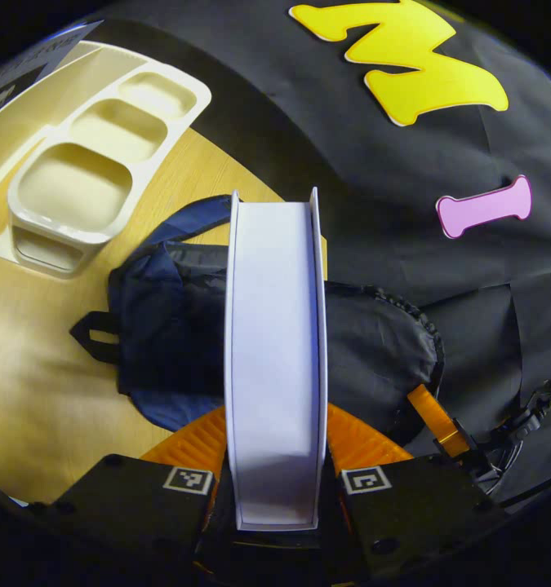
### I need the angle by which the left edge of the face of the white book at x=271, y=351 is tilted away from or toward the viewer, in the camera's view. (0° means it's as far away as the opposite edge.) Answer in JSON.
{"direction": "none", "degrees": 0}

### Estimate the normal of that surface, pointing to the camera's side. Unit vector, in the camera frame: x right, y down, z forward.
x=0.01, y=-0.24, z=-0.97

